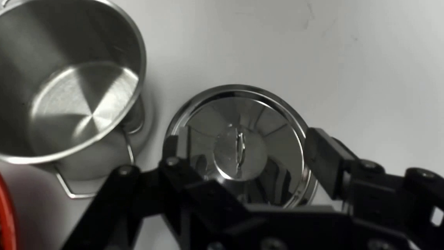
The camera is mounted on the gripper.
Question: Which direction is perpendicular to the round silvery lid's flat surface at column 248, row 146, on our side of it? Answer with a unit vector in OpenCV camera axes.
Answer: [0.08, -0.31, -0.95]

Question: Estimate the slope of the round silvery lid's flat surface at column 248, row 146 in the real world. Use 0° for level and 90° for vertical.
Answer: 2°.

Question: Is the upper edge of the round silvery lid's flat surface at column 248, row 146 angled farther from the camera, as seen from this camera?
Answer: Yes.

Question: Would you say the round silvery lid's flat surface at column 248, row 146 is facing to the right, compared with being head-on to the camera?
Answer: Yes.

